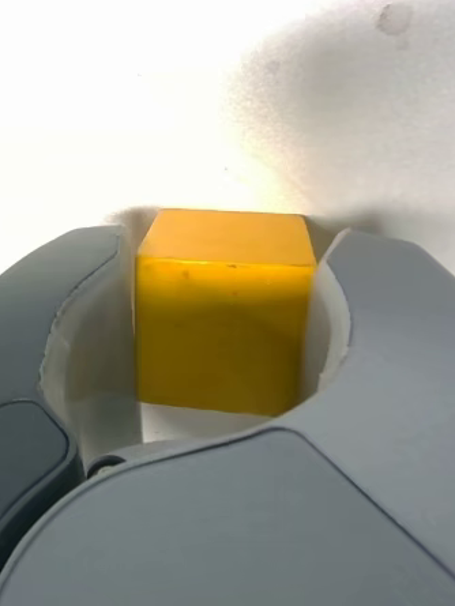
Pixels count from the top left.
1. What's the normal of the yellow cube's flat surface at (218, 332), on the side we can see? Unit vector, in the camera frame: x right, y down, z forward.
(-0.02, 0.36, -0.93)
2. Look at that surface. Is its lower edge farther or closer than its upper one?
Farther.
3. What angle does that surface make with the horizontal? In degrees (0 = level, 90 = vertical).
6 deg.
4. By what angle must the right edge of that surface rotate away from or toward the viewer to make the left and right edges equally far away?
Turn it 2 deg away from the viewer.
